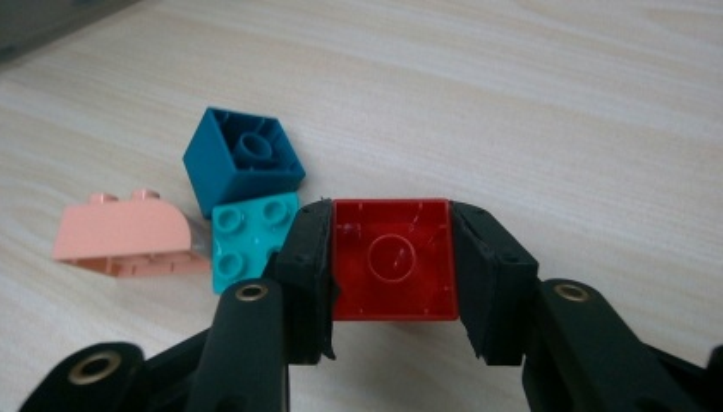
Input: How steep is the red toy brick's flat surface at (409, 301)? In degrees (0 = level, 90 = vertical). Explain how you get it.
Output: Normal (right, down, forward): (-0.02, -0.39, -0.92)
Up: (-0.08, -0.37, -0.92)
Result: 4 degrees
